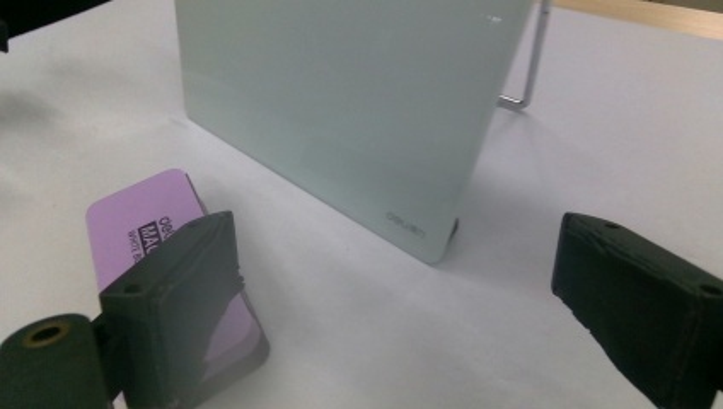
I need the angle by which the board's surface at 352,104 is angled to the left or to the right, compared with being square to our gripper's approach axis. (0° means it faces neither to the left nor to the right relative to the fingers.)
39 degrees to the left
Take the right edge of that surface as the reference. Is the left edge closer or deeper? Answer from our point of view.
deeper
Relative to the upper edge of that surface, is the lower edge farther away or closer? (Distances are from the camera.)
farther away
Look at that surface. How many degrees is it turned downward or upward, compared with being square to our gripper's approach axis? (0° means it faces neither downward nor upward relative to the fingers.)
10 degrees downward
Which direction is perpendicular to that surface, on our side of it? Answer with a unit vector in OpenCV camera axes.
[-0.62, 0.36, -0.70]
